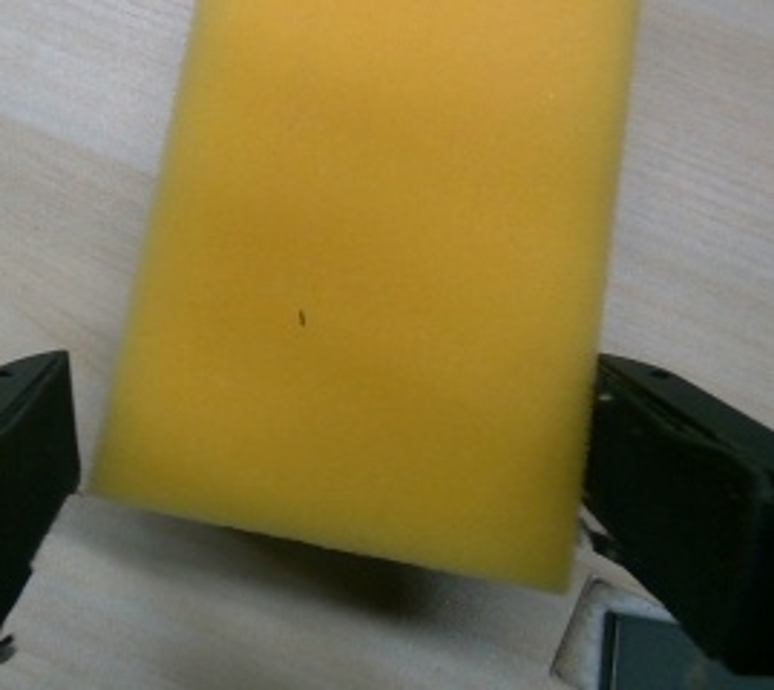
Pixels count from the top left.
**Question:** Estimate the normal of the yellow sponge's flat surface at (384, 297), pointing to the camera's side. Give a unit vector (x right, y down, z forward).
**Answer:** (0.14, -0.13, -0.98)

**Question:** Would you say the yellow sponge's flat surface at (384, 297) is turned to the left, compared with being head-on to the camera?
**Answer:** No

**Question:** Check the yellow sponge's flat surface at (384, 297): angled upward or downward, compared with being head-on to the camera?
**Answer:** Upward

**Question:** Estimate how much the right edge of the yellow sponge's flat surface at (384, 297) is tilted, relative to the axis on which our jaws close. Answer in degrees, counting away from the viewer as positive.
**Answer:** -3

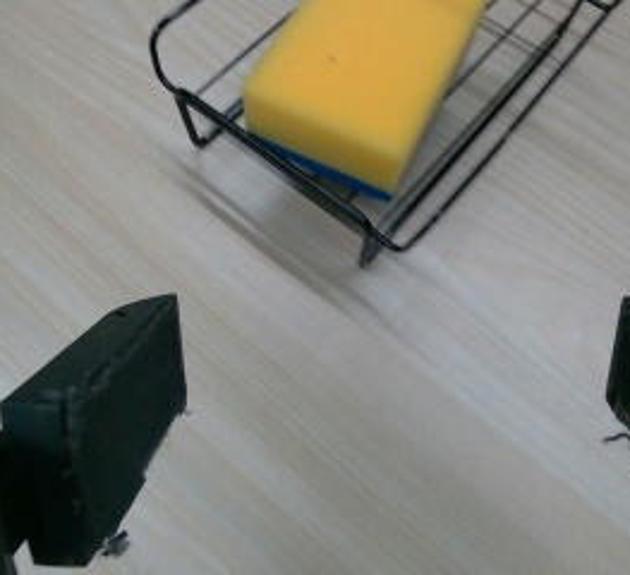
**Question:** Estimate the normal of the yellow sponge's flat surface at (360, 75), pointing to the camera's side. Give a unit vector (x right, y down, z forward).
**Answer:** (0.02, -0.37, -0.93)

